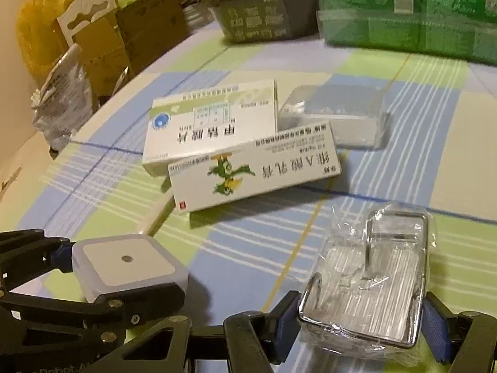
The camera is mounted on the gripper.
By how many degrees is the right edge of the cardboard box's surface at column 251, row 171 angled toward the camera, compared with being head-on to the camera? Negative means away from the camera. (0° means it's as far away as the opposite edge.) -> 12
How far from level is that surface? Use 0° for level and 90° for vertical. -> 45 degrees.
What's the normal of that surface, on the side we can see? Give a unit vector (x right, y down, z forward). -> [-0.22, 0.00, -0.98]
